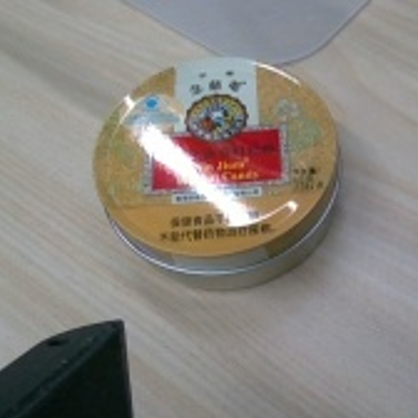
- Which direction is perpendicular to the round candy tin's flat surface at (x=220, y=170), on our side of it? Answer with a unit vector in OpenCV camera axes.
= x=-0.20, y=-0.53, z=-0.82
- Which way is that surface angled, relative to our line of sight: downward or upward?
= Up
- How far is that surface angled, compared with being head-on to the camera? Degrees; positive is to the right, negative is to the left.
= -13
